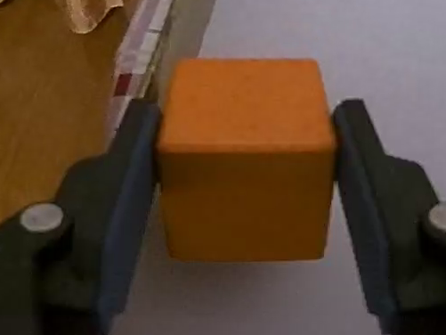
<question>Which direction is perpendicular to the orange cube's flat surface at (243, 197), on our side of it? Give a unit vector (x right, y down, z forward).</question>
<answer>x=-0.07, y=0.68, z=-0.73</answer>
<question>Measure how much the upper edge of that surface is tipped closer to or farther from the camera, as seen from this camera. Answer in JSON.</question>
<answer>{"direction": "closer", "degrees": 46}</answer>
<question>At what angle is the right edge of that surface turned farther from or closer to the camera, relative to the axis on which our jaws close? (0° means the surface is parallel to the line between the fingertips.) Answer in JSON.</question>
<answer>{"direction": "closer", "degrees": 3}</answer>
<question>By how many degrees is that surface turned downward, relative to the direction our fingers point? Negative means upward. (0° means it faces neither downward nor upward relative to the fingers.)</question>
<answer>8</answer>
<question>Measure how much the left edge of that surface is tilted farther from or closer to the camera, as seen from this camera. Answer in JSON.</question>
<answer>{"direction": "farther", "degrees": 4}</answer>
